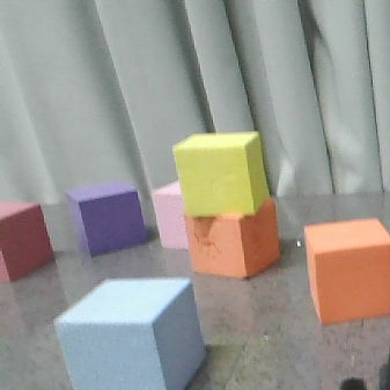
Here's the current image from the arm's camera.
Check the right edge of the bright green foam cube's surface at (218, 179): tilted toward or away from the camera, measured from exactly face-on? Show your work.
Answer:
Normal (right, down, forward): [-0.30, 0.31, -0.90]
Result: Toward
